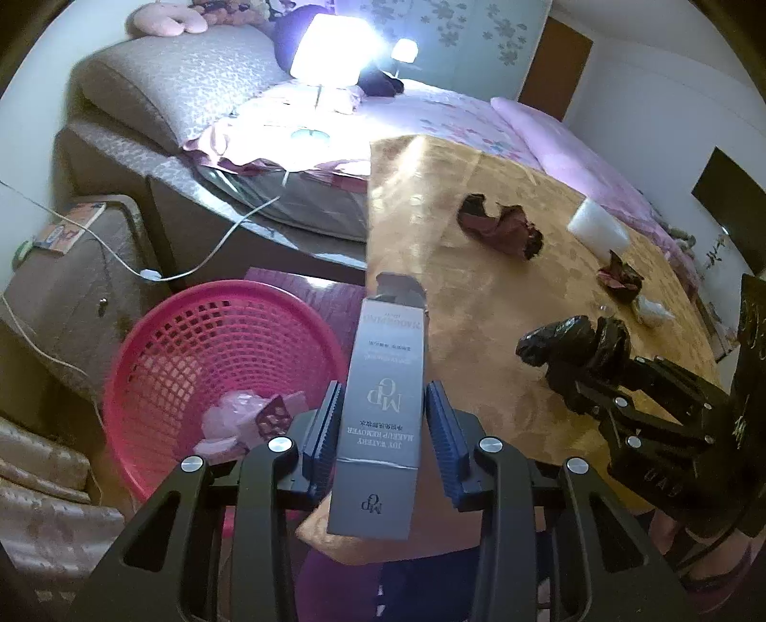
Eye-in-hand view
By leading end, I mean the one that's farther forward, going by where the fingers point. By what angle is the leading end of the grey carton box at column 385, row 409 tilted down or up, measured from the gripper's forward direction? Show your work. Ends: upper column 402, row 275; lower column 366, row 540
Axis, lower to upper (right, down, forward): (0.13, -0.82, 0.55)
Fingers: (-0.01, -0.24, 0.97)
Result: Up by 42°
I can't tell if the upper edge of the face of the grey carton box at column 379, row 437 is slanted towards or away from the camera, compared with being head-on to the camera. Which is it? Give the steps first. Normal (right, down, forward): (0.09, -0.54, -0.84)
Result: Away
